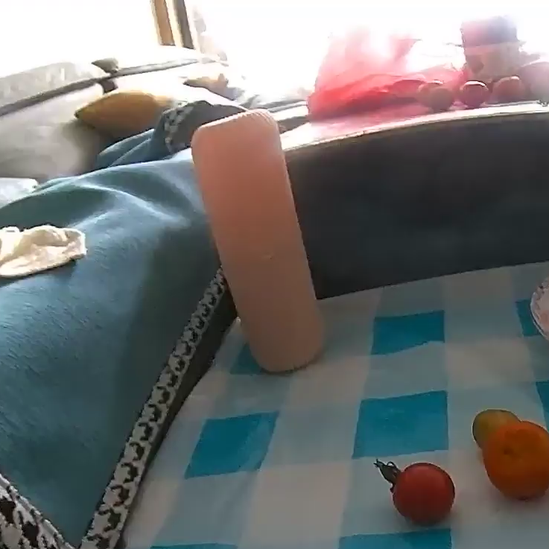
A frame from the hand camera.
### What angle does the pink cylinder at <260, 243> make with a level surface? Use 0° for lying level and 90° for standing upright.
85 degrees

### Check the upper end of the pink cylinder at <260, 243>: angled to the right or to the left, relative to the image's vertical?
left

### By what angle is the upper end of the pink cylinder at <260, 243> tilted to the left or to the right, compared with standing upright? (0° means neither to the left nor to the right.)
right by 5 degrees

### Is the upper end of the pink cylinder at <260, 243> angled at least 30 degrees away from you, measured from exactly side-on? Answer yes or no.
no

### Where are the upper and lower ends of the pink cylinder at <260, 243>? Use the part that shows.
<234, 115> and <291, 371>

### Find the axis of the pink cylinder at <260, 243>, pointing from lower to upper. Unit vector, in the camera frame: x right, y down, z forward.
[-0.24, -0.92, -0.32]

